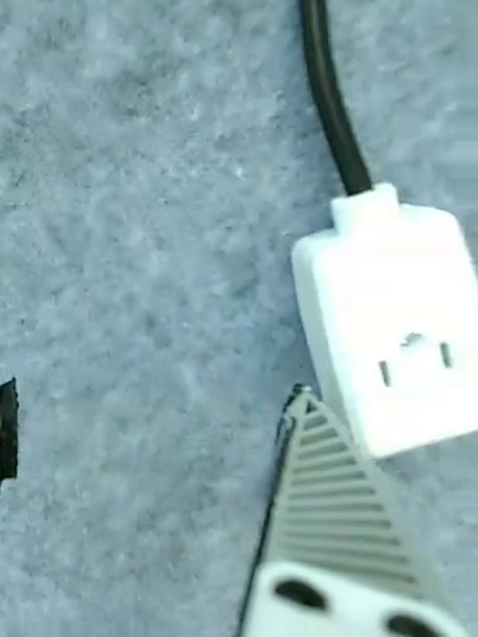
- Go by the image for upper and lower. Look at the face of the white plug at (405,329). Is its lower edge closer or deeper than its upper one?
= Deeper.
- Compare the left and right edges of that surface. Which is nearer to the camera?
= The left edge.
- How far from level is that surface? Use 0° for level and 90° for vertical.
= 19 degrees.
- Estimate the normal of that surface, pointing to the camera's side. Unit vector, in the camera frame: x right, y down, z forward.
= (0.18, 0.14, -0.97)
